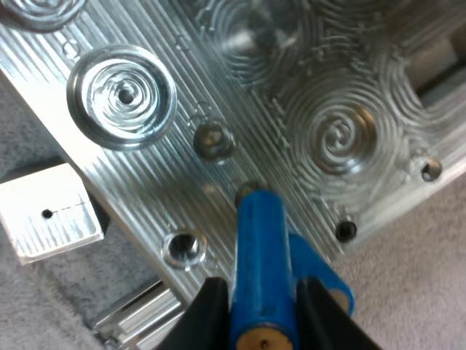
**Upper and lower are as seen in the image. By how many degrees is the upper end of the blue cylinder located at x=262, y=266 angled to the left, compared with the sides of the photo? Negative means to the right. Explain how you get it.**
Ends: upper x=261, y=190; lower x=262, y=349
Result: 0

